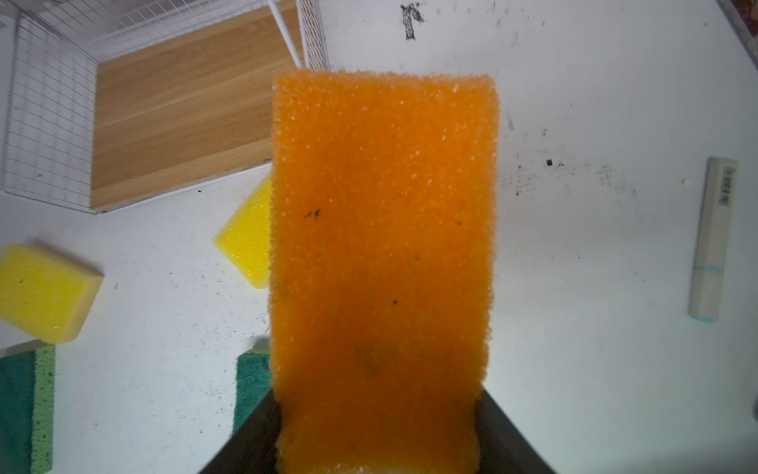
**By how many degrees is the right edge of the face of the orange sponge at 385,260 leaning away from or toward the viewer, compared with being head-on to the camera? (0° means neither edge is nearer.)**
0°.

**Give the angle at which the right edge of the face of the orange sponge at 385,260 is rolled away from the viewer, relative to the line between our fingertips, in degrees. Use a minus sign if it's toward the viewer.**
-2

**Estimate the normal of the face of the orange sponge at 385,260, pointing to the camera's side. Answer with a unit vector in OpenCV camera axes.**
x=-0.02, y=0.00, z=-1.00

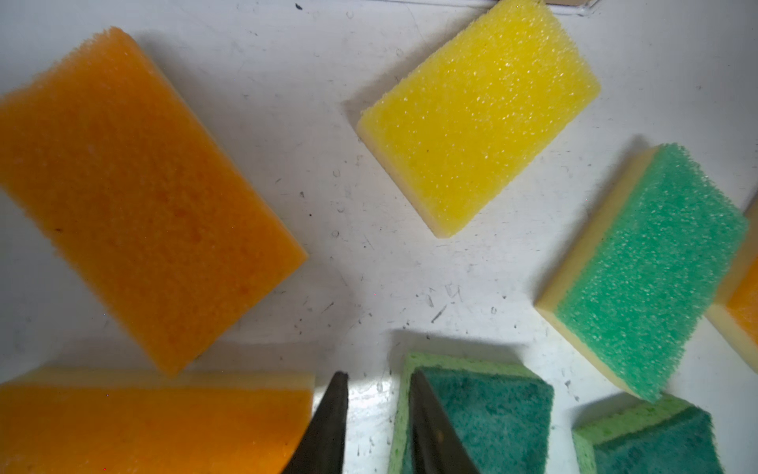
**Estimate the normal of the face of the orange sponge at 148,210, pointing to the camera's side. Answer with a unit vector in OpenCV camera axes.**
x=0.17, y=0.00, z=-0.99

